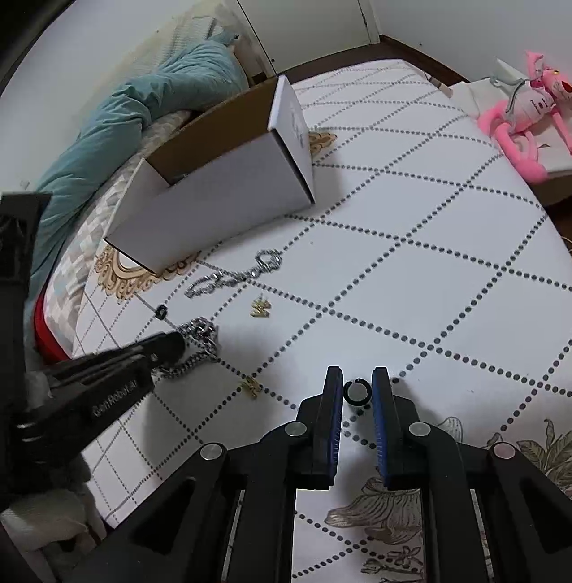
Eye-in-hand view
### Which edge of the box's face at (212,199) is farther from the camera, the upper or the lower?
lower

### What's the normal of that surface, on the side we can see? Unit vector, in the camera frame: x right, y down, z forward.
[0.05, 0.87, -0.49]

